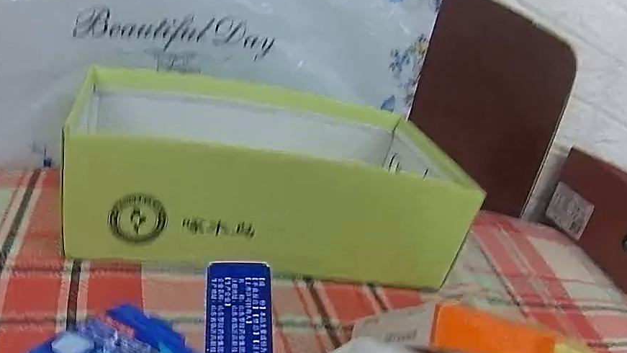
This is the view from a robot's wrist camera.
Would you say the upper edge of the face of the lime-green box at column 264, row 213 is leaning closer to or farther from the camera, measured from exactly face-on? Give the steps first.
Normal (right, down, forward): [0.26, 0.43, -0.86]
Result: closer
